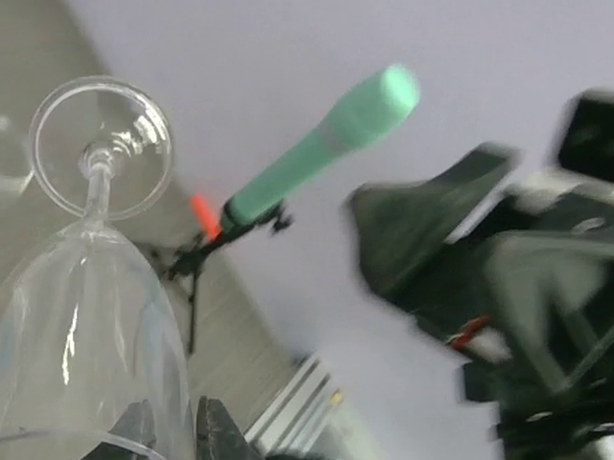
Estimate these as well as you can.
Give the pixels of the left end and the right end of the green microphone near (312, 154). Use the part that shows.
(221, 224) and (413, 76)
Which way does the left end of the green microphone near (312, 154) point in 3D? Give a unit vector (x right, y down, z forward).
x=-0.61, y=0.37, z=0.70
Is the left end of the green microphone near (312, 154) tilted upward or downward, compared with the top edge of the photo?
downward
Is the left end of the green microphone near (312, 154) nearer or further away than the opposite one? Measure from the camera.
further away
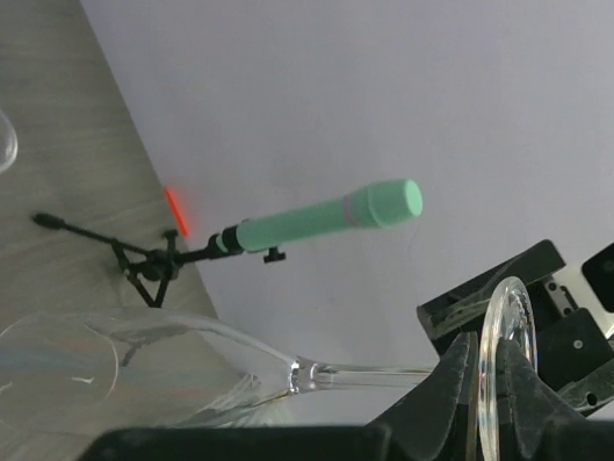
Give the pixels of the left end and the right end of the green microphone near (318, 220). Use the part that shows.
(202, 248) and (421, 195)
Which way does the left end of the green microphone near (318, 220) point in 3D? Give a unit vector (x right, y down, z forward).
x=-0.76, y=0.20, z=0.62
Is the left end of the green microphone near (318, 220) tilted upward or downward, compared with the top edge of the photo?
downward
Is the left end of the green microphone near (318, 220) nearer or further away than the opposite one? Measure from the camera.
further away
